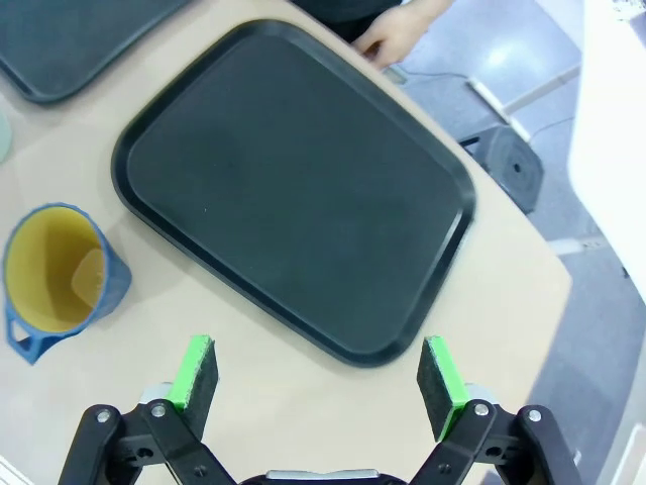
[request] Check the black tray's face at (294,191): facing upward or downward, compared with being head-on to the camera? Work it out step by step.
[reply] Normal (right, down, forward): (0.32, -0.13, -0.94)
Result: up
